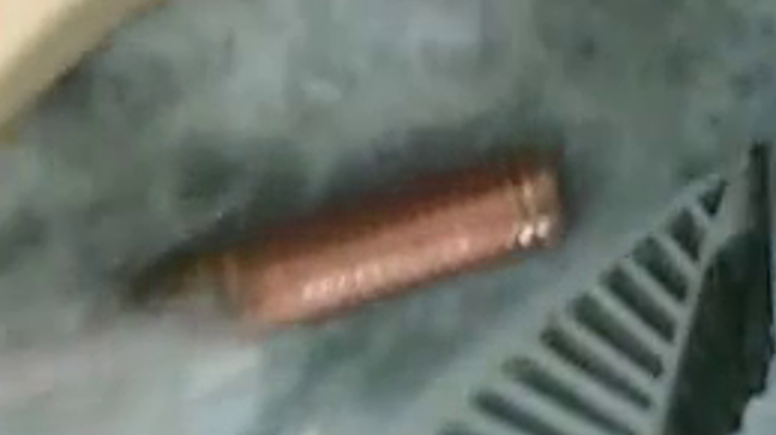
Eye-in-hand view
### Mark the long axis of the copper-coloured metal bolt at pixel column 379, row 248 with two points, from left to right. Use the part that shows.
column 175, row 311 and column 562, row 192

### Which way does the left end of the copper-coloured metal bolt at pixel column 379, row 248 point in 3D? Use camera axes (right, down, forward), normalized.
(-0.88, 0.27, 0.38)

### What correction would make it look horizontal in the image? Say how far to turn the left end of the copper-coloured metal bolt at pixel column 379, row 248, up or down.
turn it up by 17 degrees

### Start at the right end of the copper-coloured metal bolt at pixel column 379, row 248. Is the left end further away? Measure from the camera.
yes

